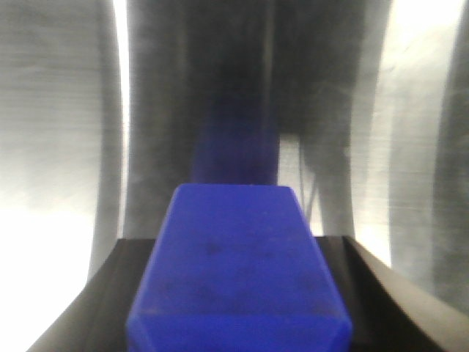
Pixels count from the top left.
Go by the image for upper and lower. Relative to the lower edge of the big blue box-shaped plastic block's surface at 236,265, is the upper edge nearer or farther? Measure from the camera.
farther
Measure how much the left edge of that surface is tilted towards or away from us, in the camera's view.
towards us by 2°
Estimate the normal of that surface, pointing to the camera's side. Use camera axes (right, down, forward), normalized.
(0.02, -0.90, -0.43)
